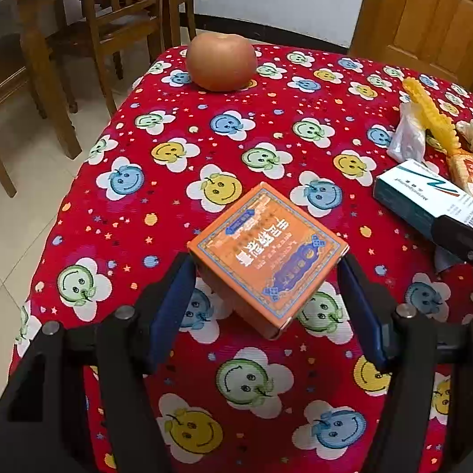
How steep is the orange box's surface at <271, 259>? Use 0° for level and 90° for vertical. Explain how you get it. Normal (right, down, forward): [-0.01, -0.45, -0.89]
Up: [0.01, -0.49, -0.87]
Result: 2°
